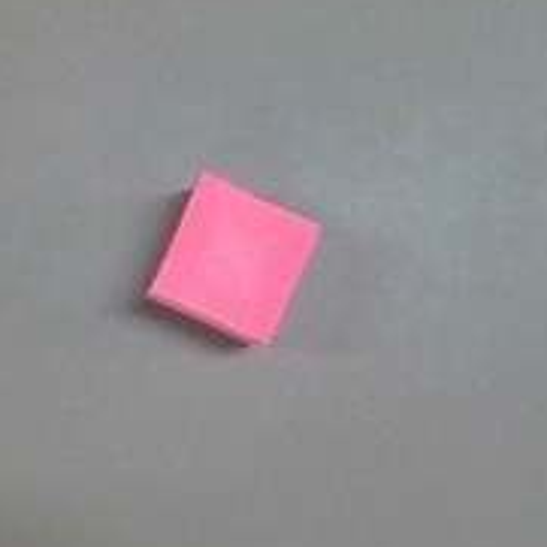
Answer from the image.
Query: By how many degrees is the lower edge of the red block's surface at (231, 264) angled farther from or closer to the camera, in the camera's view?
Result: 4° closer to the camera.
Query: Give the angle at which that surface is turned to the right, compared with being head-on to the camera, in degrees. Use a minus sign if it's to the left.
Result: 7
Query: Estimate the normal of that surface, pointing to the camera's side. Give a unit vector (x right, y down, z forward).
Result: [0.16, -0.07, -0.99]
